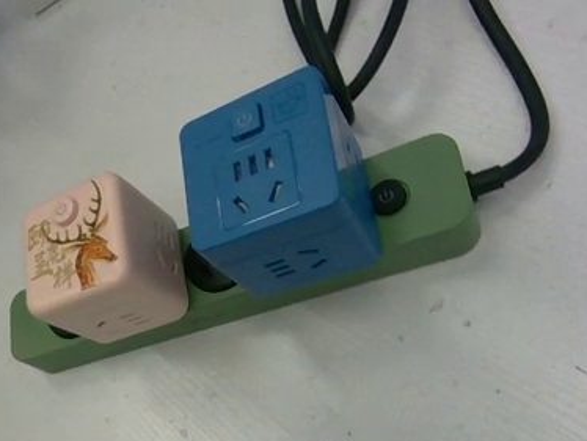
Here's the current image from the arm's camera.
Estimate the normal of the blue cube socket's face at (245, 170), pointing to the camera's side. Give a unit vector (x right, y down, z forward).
(-0.34, -0.38, -0.86)
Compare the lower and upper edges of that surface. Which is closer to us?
Lower
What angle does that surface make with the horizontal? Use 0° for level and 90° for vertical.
2°
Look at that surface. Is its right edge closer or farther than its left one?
Closer
